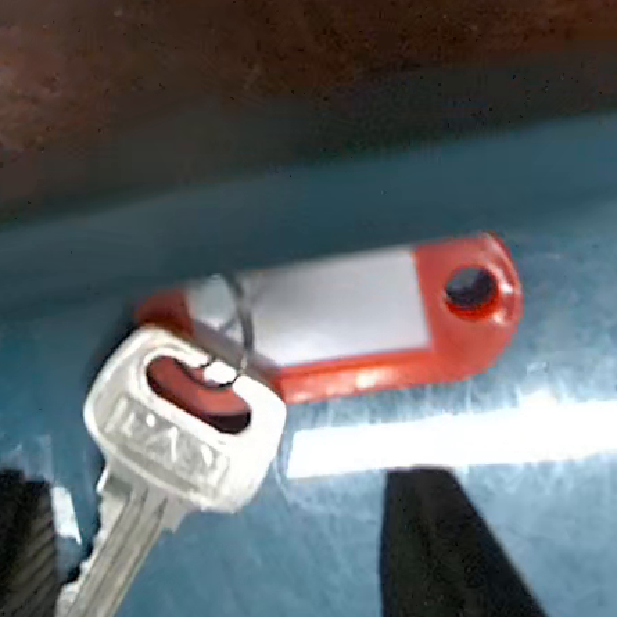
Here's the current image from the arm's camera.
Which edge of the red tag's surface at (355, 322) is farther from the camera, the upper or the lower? Lower.
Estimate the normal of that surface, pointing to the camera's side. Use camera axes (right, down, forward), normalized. x=-0.03, y=0.51, z=-0.86
